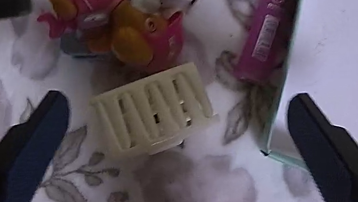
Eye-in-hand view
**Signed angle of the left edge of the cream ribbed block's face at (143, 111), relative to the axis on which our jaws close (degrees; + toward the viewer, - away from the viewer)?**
2

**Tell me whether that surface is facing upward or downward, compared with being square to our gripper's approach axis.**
Up

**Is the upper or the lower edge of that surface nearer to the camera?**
Lower

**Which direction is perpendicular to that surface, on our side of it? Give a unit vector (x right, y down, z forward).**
(0.05, -0.21, -0.98)

